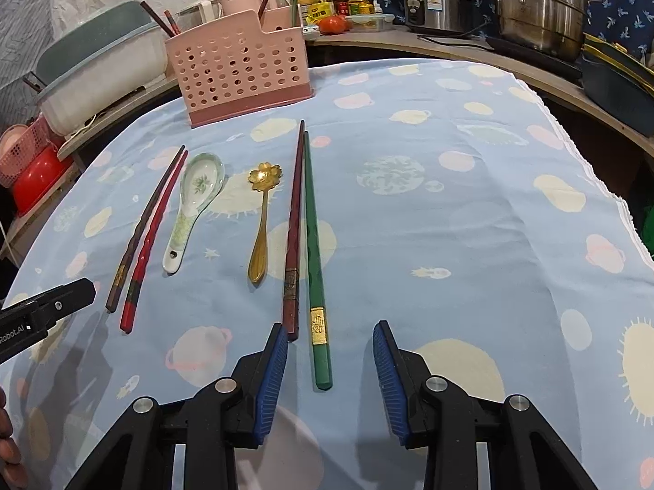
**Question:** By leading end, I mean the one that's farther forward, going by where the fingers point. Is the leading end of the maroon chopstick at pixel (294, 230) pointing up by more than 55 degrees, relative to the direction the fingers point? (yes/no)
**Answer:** No

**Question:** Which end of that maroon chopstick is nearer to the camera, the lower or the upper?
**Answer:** Lower

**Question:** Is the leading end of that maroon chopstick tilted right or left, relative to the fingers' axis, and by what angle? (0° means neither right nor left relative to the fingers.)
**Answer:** 3 degrees left

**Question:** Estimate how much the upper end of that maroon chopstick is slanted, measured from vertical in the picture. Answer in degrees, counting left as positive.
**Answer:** -3

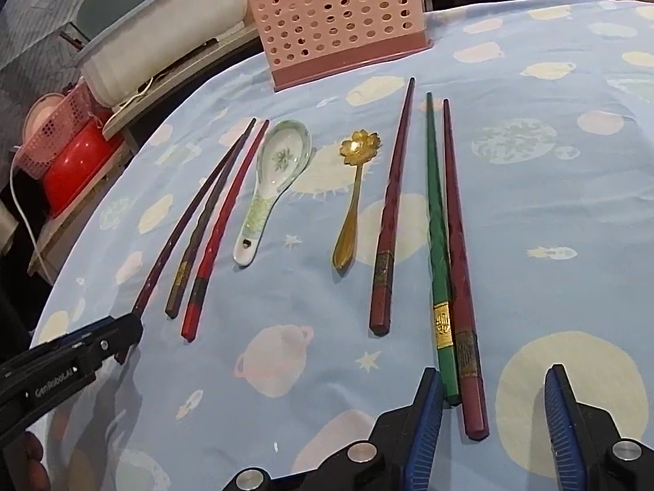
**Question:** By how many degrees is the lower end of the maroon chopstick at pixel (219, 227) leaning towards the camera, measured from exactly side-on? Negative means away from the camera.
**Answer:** 50

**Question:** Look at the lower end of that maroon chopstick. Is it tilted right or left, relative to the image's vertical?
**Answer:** Left

